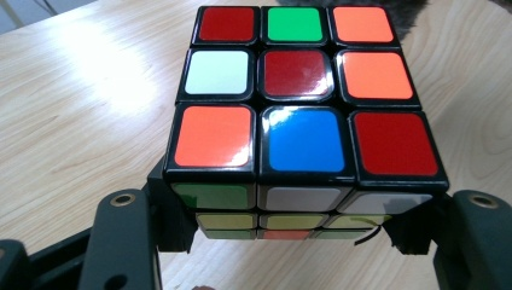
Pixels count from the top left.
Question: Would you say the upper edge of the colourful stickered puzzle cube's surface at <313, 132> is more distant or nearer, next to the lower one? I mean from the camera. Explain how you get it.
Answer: Normal (right, down, forward): [0.01, -0.46, -0.89]
Result: more distant

